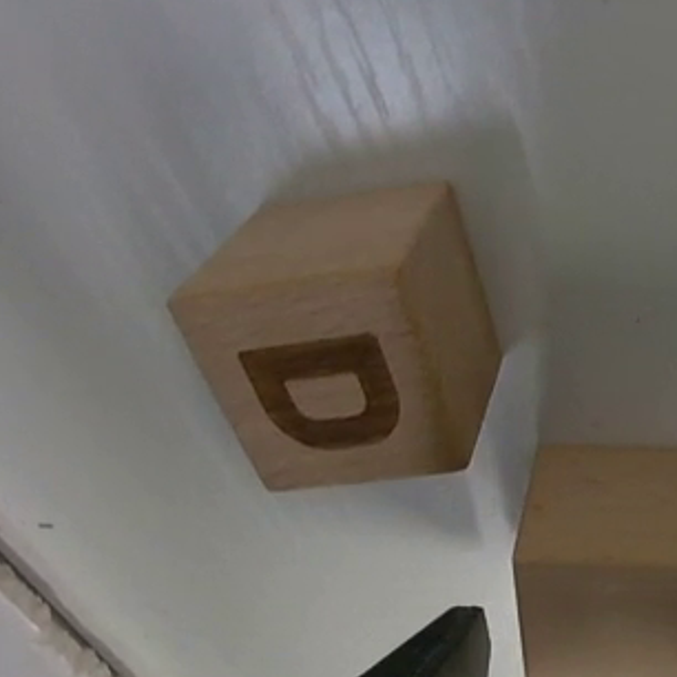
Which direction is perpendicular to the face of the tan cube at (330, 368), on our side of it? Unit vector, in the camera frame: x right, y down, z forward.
(-0.30, 0.47, -0.83)
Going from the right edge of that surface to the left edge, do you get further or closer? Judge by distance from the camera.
Further
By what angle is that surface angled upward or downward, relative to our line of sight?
31 degrees downward
